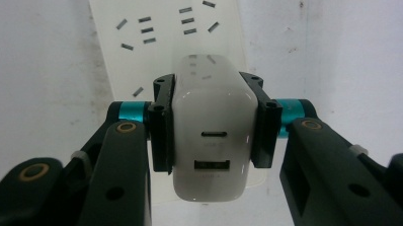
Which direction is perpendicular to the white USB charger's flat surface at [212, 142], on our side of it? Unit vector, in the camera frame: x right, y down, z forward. [0.06, 0.39, -0.92]
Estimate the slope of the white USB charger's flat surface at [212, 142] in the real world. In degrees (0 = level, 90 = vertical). 12°
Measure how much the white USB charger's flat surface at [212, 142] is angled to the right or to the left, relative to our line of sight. 7° to the right
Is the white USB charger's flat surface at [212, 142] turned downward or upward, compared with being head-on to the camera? downward
